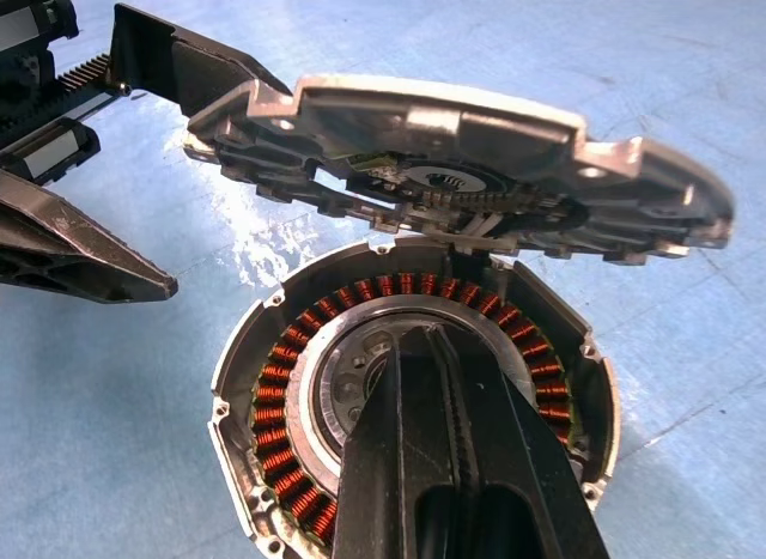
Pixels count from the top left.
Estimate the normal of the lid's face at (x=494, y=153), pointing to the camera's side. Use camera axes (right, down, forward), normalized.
(-0.24, 0.97, -0.06)
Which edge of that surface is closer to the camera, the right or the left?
The right edge
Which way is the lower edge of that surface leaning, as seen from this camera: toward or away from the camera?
Away from the camera
